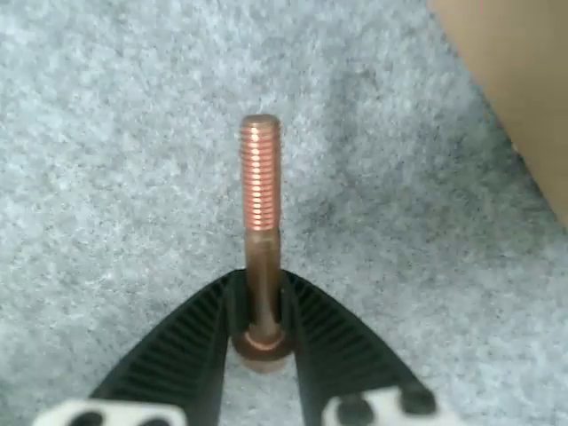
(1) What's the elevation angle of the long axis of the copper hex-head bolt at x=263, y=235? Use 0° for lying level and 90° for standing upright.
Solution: 3°
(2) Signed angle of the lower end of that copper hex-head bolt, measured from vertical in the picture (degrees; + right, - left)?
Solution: 1
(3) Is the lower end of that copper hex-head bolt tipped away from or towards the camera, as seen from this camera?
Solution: Away from the camera
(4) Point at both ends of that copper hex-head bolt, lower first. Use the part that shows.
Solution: x=265, y=360 and x=260, y=114
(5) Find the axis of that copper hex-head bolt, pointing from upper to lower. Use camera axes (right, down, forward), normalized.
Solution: x=0.00, y=0.93, z=0.37
